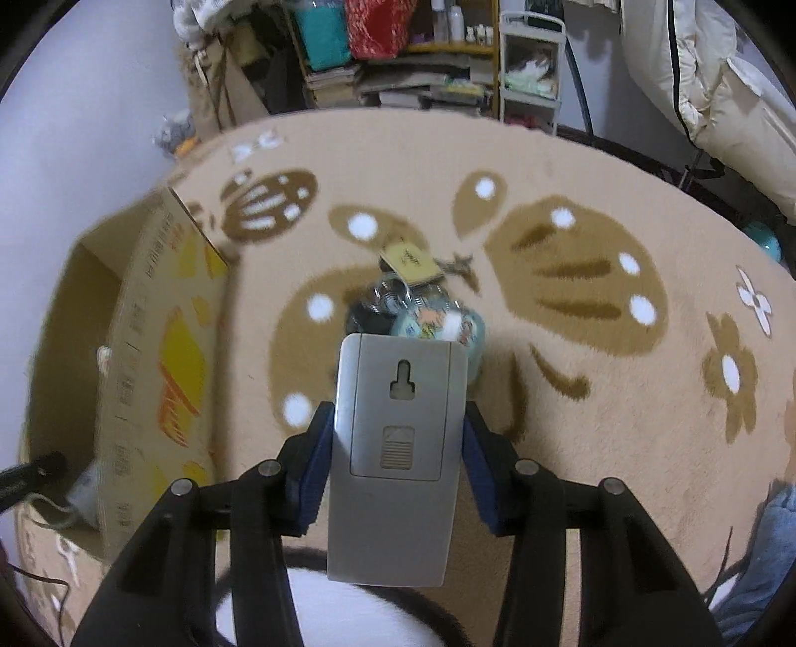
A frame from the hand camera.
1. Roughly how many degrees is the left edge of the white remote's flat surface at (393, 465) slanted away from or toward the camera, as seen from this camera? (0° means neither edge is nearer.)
0°.
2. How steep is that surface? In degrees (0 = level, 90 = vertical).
16°.
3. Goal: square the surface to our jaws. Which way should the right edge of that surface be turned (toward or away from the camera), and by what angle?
0°.
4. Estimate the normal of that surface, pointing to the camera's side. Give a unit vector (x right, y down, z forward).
[0.01, -0.23, -0.97]
